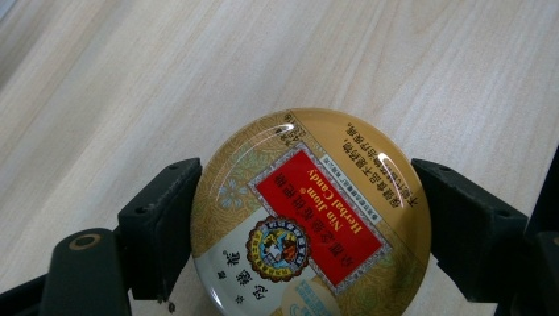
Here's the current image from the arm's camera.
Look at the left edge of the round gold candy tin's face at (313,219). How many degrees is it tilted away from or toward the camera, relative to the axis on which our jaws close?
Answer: 1° away.
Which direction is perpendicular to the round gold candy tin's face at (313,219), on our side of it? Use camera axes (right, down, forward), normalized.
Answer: (-0.02, -0.13, -0.99)
